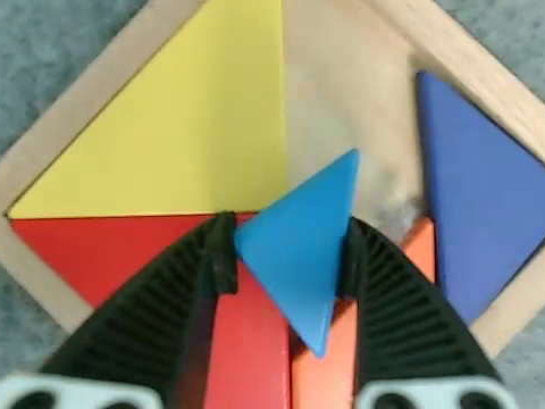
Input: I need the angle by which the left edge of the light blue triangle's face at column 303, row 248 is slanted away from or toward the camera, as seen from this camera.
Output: 0°
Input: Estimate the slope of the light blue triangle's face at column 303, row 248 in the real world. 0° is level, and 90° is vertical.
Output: 5°
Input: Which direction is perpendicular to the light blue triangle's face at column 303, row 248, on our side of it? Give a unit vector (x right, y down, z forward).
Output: x=-0.05, y=0.01, z=-1.00
